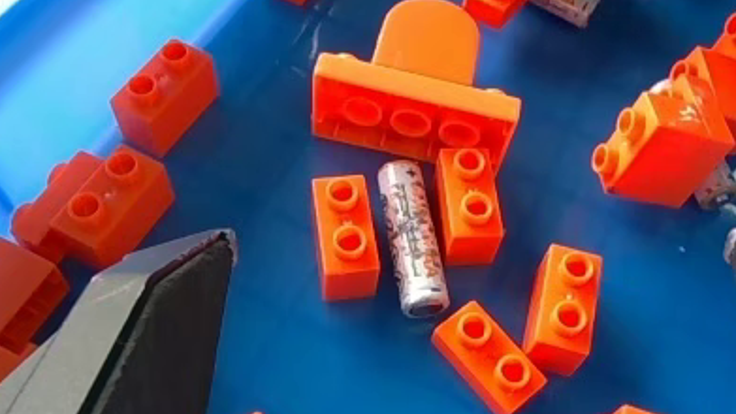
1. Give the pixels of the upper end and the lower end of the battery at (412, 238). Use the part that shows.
(396, 160) and (429, 316)
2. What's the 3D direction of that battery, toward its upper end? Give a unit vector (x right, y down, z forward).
x=-0.15, y=-0.85, z=0.50
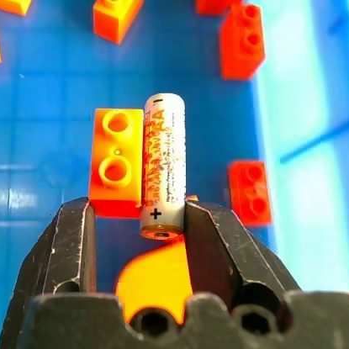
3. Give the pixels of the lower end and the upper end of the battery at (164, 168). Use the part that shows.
(160, 239) and (167, 93)
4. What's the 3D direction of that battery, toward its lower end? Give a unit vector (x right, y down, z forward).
x=-0.03, y=0.93, z=-0.37
